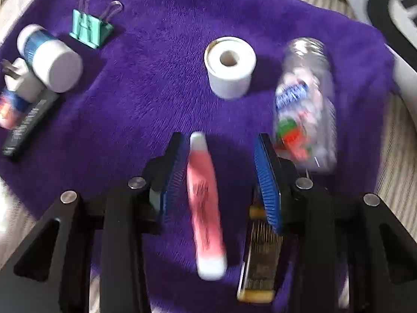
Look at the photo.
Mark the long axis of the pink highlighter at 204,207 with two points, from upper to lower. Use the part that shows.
196,132 and 214,280
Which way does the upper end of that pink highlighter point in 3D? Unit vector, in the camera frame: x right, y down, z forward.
[-0.10, -0.98, 0.15]
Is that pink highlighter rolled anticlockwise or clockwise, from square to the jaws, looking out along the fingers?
anticlockwise
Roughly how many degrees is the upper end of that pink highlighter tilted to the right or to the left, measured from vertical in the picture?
left by 7°
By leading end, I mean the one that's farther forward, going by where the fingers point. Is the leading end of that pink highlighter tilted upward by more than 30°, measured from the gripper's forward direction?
yes
